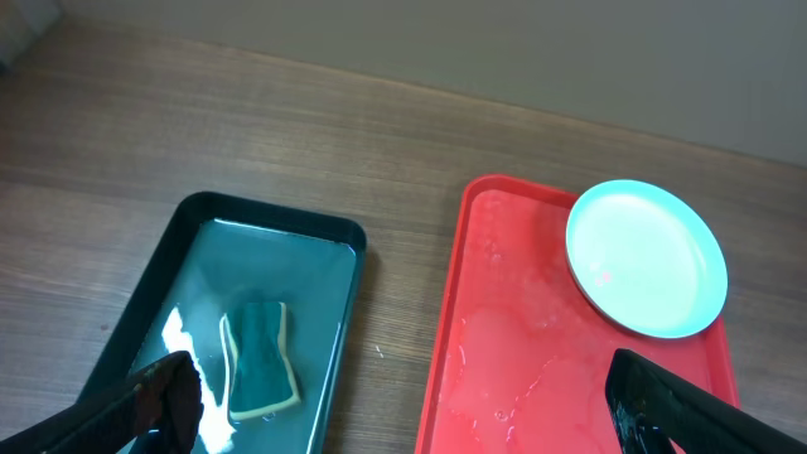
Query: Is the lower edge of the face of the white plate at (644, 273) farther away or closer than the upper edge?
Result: Closer.
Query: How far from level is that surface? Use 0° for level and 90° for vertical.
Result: 3 degrees.
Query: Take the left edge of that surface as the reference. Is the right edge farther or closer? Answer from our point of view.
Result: Farther.
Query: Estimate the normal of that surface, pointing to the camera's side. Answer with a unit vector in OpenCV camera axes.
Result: x=0.11, y=-0.47, z=-0.88
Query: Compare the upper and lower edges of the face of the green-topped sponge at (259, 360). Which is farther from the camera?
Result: The upper edge.
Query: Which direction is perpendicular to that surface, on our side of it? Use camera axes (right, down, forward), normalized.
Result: x=0.14, y=-0.48, z=-0.86
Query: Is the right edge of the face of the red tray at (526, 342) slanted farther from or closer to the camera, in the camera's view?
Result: Farther from the camera.
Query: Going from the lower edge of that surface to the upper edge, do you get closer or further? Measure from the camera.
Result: Further.
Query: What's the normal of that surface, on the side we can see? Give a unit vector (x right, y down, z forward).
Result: x=0.13, y=-0.50, z=-0.86
